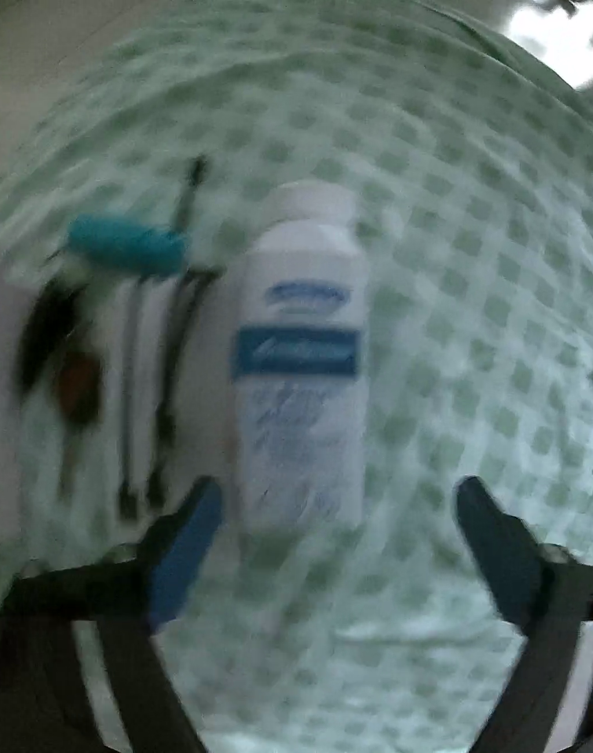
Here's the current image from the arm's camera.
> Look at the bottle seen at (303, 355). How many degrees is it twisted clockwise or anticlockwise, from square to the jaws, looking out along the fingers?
1 deg clockwise.
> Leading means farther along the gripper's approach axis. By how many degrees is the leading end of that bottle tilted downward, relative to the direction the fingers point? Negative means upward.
-70
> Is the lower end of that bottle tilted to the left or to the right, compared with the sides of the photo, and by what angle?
2 deg left.
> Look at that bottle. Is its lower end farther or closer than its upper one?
Closer.
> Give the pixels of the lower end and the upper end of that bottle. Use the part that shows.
(300, 531) and (312, 180)
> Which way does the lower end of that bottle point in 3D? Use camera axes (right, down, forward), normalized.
(-0.03, 0.99, -0.12)
